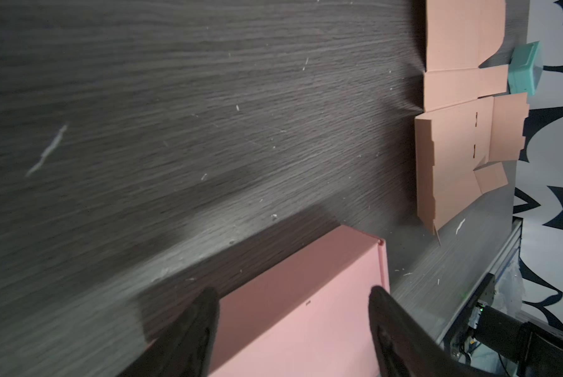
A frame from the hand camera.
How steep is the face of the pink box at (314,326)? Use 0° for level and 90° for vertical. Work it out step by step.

Normal (right, down, forward): (0.50, 0.16, -0.85)
Up: (0.49, 0.16, -0.86)
Result: 1°

